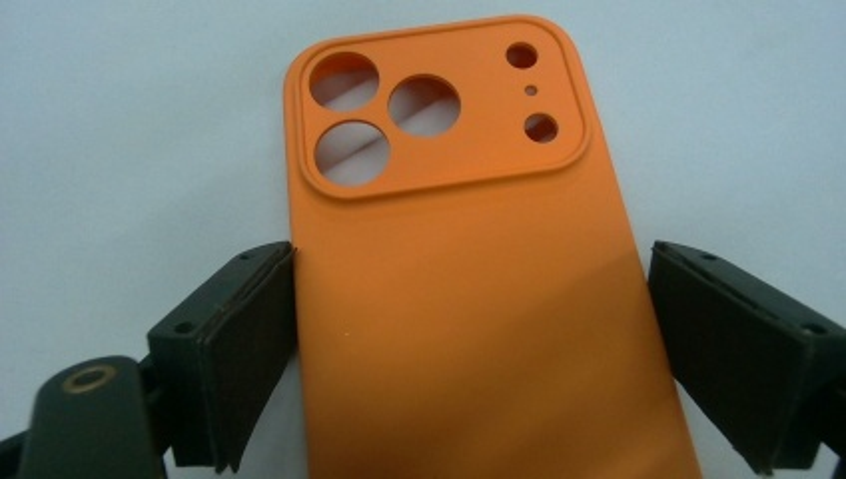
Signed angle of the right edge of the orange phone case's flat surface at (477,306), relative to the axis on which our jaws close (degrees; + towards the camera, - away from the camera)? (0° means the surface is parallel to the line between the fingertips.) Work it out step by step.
Normal (right, down, forward): (-0.04, -0.13, -0.99)
Line between the fingertips: (1.00, 0.00, 0.00)
Result: 2
